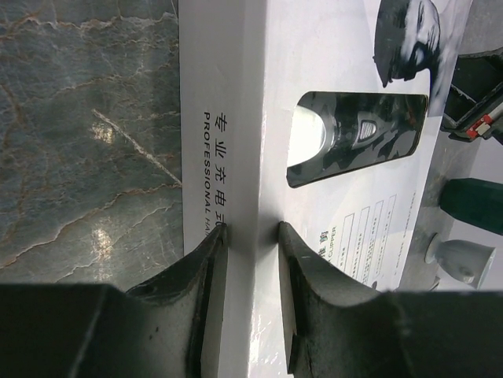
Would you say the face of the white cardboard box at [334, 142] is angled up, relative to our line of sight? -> nope
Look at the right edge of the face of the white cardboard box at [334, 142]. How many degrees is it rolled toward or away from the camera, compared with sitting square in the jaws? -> away from the camera by 42 degrees
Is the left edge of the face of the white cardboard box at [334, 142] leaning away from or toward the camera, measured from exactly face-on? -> toward the camera
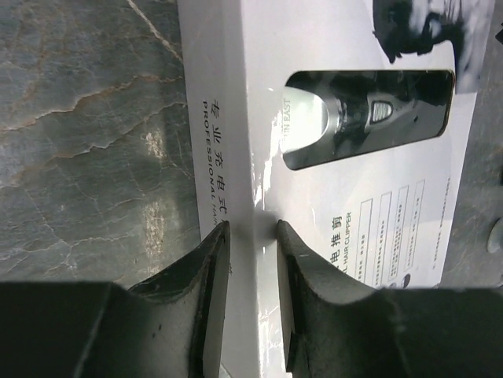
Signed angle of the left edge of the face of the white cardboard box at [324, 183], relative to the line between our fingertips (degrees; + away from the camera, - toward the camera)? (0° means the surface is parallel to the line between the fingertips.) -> -34
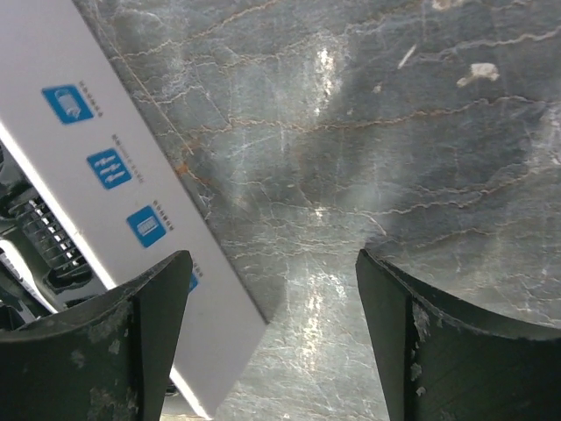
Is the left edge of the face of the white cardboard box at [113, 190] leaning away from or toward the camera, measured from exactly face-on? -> toward the camera
